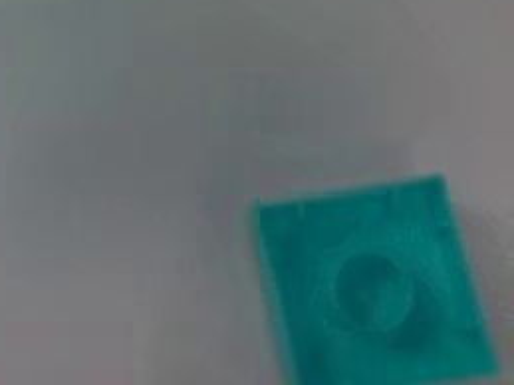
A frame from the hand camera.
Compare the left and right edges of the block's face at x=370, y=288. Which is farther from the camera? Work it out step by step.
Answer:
Normal (right, down, forward): x=0.16, y=-0.14, z=-0.98
Result: the right edge
